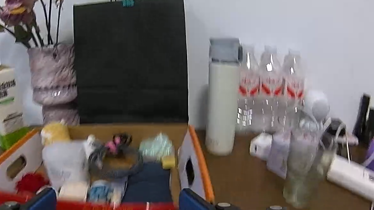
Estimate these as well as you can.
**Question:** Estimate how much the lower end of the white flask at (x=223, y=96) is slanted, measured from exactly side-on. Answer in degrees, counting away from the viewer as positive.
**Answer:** 16

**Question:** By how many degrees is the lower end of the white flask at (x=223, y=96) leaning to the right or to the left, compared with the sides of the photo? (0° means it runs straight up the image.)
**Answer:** 5° to the left.

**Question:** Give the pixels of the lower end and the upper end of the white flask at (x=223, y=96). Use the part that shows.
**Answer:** (x=216, y=155) and (x=226, y=37)

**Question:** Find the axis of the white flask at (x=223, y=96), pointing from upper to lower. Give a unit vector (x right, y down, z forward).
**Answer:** x=-0.04, y=0.95, z=0.31

